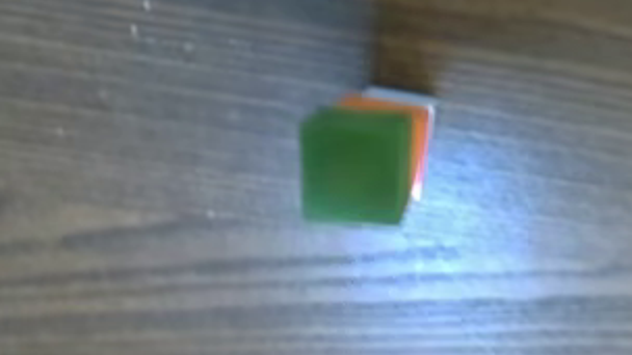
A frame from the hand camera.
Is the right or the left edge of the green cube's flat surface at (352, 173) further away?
Left.

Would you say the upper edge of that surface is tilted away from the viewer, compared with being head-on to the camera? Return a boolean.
False

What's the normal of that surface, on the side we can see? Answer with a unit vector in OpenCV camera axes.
[-0.21, 0.19, -0.96]

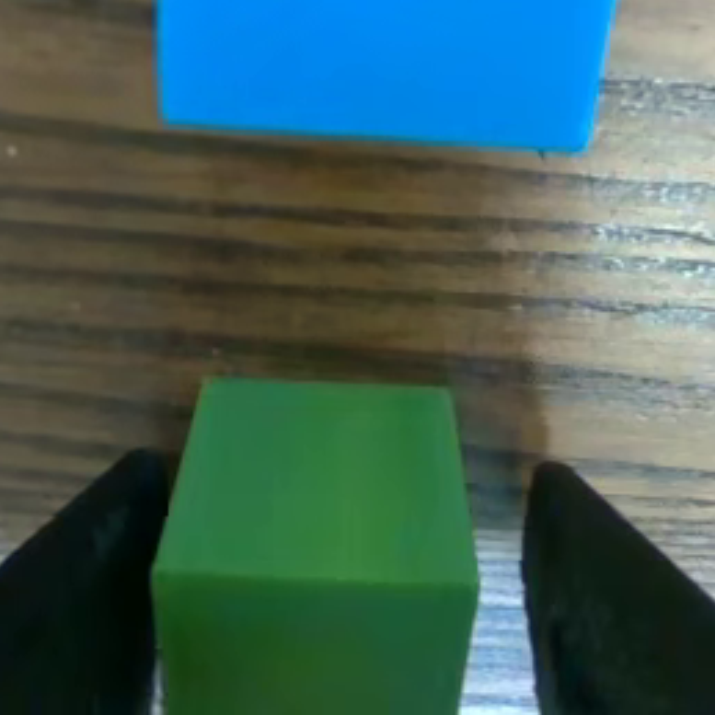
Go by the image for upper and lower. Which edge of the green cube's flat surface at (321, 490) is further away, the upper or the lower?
Upper.

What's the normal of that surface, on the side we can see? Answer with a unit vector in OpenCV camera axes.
[0.06, -0.78, -0.62]

